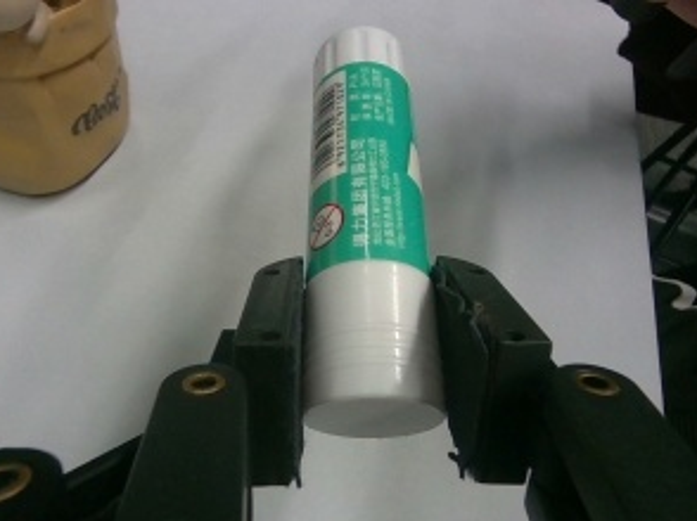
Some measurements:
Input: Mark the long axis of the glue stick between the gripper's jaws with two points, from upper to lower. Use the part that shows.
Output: column 358, row 28 and column 372, row 437
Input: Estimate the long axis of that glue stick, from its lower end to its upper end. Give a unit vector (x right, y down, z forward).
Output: [-0.01, -0.84, 0.54]
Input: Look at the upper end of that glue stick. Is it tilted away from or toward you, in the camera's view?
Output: Away.
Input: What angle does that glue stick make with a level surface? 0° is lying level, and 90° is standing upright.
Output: 3°.
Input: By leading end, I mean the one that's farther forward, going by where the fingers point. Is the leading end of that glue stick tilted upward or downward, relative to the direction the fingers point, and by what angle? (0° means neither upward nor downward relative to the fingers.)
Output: 42° up.
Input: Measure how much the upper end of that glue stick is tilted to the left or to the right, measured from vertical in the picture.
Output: 2° left.
